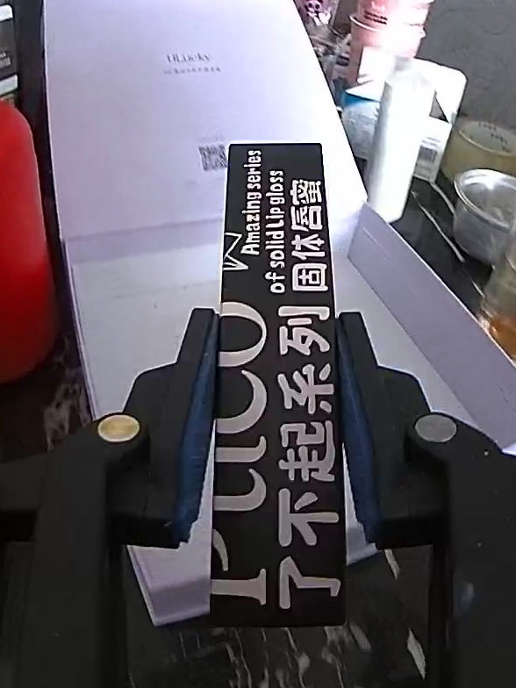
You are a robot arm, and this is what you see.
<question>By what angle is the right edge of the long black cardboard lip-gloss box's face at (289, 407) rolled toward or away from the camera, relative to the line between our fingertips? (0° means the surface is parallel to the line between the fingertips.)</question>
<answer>toward by 1°</answer>
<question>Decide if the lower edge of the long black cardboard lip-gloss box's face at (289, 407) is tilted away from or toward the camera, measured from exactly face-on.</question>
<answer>toward</answer>
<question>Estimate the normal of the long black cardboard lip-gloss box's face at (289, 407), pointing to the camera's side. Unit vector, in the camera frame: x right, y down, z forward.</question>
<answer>(-0.02, -0.42, -0.91)</answer>
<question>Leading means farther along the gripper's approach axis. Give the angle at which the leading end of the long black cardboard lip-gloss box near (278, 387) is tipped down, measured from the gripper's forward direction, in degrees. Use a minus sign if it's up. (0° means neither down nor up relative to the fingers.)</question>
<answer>-33</answer>
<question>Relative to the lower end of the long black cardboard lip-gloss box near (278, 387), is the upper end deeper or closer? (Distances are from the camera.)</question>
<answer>deeper</answer>
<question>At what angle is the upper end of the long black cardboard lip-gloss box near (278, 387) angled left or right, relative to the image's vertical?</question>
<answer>left by 1°</answer>
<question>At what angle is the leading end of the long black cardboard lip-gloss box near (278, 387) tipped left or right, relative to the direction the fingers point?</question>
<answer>0°</answer>
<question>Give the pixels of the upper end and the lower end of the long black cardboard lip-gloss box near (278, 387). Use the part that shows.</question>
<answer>(274, 142) and (282, 628)</answer>
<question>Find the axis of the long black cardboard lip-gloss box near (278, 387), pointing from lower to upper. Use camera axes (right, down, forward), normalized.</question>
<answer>(0.00, -0.91, 0.42)</answer>
